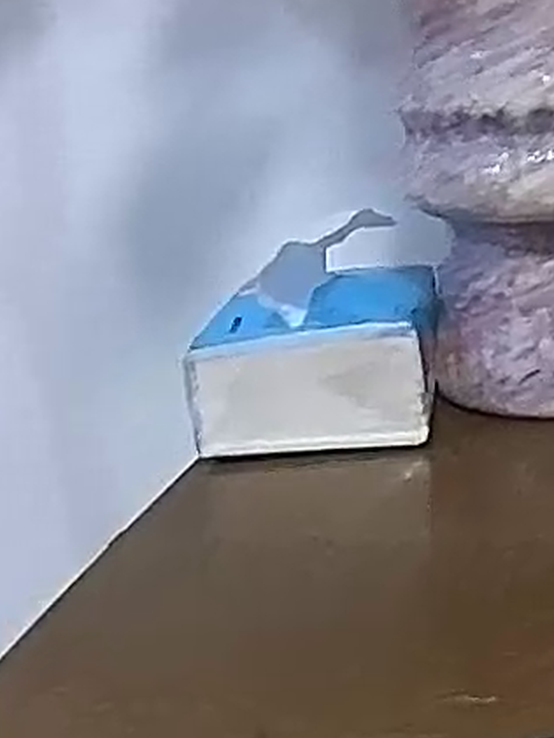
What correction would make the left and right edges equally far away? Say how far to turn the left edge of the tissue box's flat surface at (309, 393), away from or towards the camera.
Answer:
Turn it 8 degrees towards the camera.
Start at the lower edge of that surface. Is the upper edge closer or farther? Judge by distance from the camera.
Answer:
Closer.
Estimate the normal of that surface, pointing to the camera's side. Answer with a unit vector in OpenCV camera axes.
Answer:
(-0.15, 0.26, -0.95)
